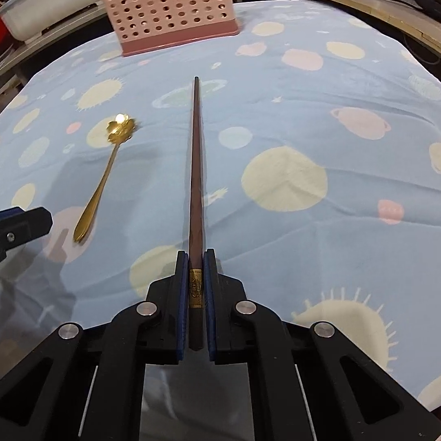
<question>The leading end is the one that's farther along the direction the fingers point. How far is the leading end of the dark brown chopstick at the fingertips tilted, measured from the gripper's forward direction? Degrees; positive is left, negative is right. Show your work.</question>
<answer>Ends: upper [196, 76]; lower [196, 350]
Axis, lower to upper (right, down, forward): x=-0.05, y=-0.83, z=0.56
Fingers: x=-0.09, y=-0.34, z=0.94
Result: 0</answer>
